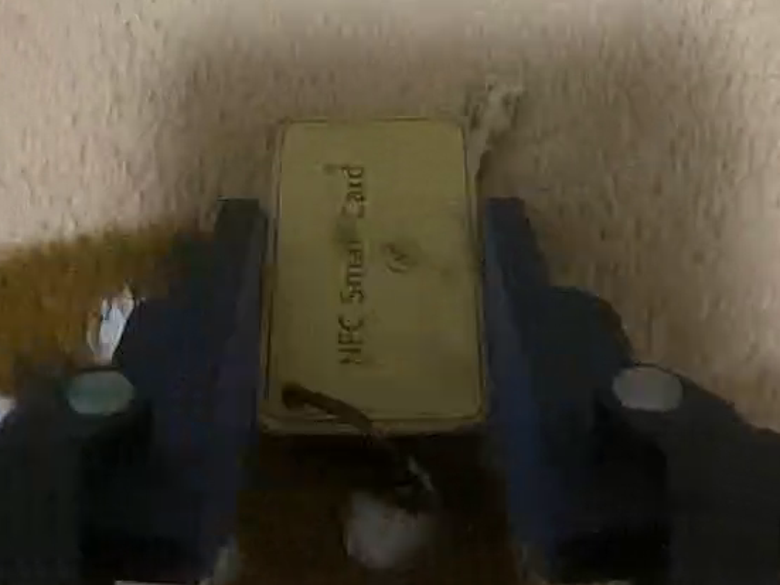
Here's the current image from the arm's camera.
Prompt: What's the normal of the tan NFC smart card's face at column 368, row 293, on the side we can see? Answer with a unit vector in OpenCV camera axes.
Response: (-0.04, -0.32, -0.95)

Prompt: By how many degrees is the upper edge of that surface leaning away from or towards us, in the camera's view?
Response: 19 degrees away

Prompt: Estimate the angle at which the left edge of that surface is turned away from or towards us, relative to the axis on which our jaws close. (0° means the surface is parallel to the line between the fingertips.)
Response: 3 degrees away

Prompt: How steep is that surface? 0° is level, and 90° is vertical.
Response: 3 degrees

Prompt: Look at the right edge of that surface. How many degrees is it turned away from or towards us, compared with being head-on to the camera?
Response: 4 degrees towards

